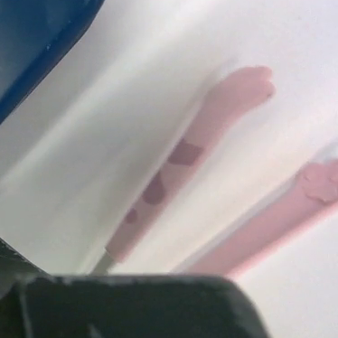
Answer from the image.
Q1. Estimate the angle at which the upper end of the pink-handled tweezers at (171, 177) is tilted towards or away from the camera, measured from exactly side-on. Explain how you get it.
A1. Ends: upper (258, 63); lower (97, 274)
Axis, lower to upper (right, down, forward): [0.55, -0.83, -0.09]
Result: 6 degrees towards.

